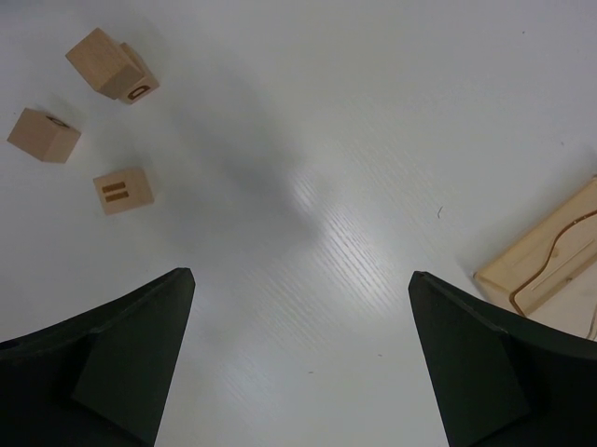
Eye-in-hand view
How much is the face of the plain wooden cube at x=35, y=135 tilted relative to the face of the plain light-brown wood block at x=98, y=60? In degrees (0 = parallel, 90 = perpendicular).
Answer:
2°
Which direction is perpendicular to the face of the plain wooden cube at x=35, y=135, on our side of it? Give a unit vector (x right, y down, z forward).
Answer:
x=0.06, y=0.09, z=-0.99
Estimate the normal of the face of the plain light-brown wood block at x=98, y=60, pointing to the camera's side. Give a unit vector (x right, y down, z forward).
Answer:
x=0.05, y=0.11, z=-0.99
